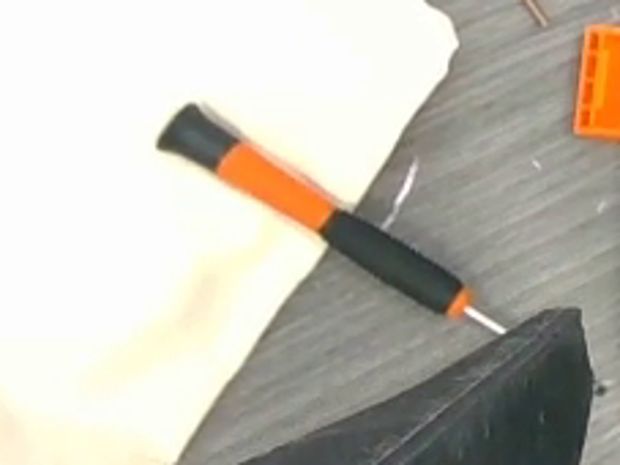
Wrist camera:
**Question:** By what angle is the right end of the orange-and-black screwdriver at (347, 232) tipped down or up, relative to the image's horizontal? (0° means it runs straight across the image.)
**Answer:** 32° down.

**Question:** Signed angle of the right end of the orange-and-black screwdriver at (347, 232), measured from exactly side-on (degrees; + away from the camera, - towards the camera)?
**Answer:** -8

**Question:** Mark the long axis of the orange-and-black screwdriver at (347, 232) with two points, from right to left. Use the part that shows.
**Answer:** (504, 331) and (172, 121)

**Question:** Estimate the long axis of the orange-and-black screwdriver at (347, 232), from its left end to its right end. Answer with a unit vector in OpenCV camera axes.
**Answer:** x=0.81, y=0.57, z=-0.15

